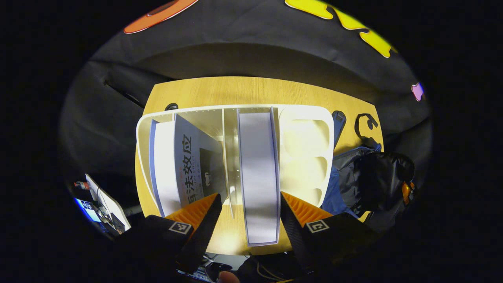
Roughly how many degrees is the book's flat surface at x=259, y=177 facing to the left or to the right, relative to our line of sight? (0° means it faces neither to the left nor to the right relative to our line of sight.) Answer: 6° right
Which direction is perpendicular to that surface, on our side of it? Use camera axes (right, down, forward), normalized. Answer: (0.04, -0.15, -0.99)
